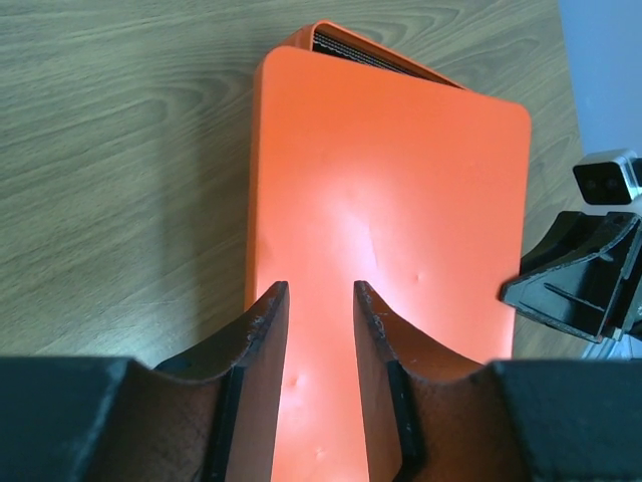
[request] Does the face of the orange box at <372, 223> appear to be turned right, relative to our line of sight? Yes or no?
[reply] yes
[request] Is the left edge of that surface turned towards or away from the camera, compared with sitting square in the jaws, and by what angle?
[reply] towards by 22 deg
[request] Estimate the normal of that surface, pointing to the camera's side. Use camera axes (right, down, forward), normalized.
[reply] x=0.38, y=0.03, z=-0.93
